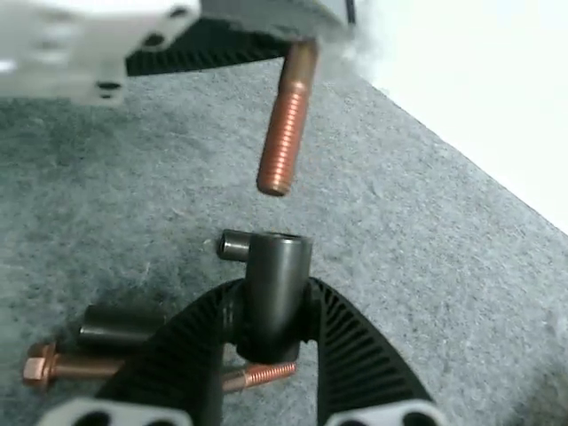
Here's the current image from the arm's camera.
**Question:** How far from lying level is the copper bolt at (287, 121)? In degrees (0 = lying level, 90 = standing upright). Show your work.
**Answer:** Ends: upper (304, 39); lower (271, 195)
Axis, lower to upper (right, down, forward): (0.21, -0.98, 0.06)
Up: (0.36, -0.62, -0.69)
Result: 40 deg

